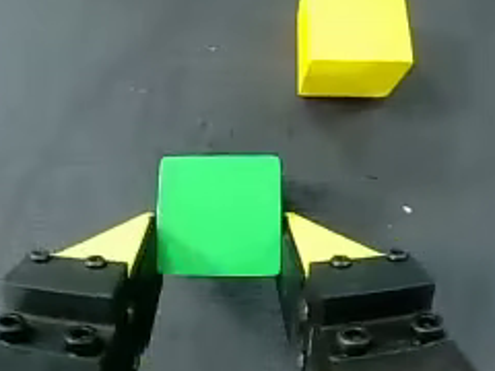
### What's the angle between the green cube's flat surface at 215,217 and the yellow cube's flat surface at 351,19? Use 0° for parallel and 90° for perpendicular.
3°

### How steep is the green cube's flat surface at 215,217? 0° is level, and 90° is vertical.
2°

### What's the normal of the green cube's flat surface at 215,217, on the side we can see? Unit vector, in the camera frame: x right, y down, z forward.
(0.00, -0.16, -0.99)

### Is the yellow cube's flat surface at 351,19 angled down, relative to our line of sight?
No

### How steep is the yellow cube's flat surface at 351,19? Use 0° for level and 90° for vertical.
1°

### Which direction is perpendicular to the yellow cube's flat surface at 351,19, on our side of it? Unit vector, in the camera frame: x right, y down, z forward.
(-0.03, -0.12, -0.99)

